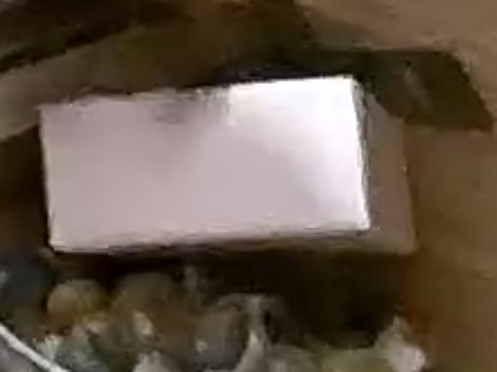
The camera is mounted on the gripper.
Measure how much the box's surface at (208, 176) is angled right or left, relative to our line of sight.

17 degrees left

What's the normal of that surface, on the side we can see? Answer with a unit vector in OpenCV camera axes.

(-0.26, 0.01, -0.97)

